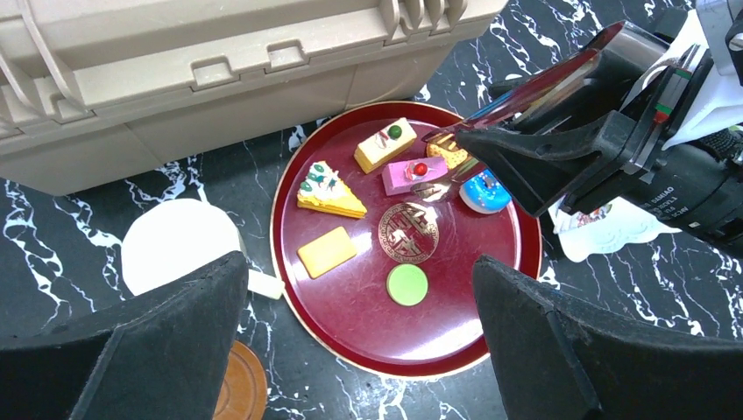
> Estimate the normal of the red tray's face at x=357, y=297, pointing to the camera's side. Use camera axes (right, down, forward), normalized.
[0.20, -0.22, -0.95]
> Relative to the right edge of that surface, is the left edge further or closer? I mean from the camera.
closer
